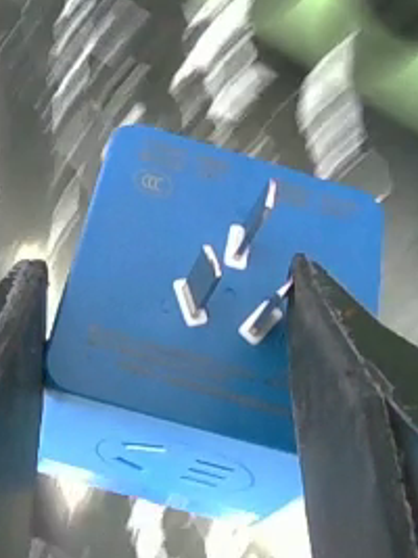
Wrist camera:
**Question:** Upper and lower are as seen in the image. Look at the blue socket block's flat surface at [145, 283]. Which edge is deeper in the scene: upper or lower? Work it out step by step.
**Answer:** Normal (right, down, forward): x=0.21, y=-0.43, z=-0.88
Result: upper

